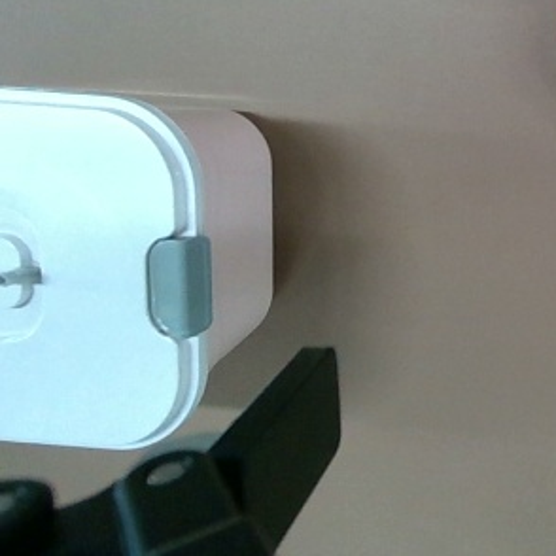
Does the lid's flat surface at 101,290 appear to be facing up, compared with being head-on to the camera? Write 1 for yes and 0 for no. 0
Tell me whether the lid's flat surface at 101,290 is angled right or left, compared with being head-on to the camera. Left.
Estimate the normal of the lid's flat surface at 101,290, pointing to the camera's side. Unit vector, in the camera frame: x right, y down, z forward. (-0.46, 0.31, -0.84)
